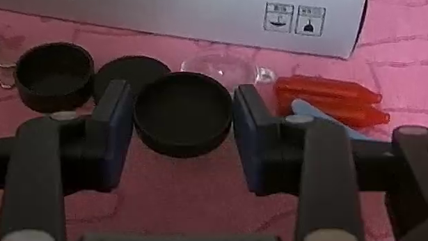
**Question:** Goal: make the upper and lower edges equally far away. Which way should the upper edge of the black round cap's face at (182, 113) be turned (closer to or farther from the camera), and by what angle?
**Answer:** turn it 4 deg farther from the camera

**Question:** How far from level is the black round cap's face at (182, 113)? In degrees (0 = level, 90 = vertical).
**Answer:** 48 deg

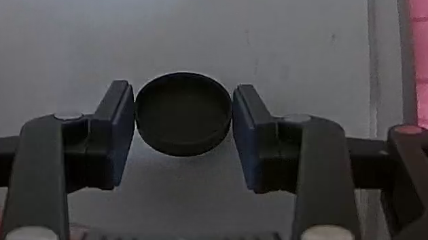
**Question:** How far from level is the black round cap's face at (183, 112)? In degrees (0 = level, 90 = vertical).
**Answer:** 33 deg

